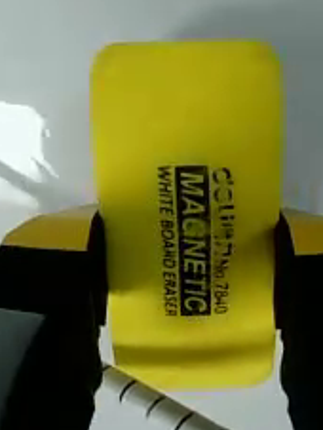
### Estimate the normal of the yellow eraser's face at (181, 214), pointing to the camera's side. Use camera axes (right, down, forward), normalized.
x=-0.06, y=0.31, z=-0.95

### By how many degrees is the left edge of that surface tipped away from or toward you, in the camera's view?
Away by 1°.

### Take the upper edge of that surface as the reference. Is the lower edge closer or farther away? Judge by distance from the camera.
Farther away.

